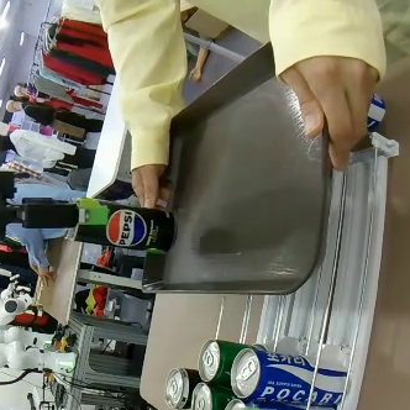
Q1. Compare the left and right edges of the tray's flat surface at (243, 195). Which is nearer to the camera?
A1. Right

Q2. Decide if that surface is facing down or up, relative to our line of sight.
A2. Up

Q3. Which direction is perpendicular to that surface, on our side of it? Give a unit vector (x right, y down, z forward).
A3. x=-0.86, y=-0.26, z=-0.45

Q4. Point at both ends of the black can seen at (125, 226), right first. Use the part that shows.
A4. (174, 235) and (75, 217)

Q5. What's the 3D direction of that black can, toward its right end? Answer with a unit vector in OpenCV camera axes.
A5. x=0.73, y=0.20, z=0.66

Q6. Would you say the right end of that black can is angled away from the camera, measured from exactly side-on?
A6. Yes

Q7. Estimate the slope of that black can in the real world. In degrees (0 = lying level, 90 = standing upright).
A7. 74 deg

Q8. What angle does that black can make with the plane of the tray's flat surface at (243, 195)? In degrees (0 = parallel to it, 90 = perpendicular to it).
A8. 75 deg

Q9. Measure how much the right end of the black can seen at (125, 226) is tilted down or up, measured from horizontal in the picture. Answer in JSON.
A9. {"direction": "down", "degrees": 11}

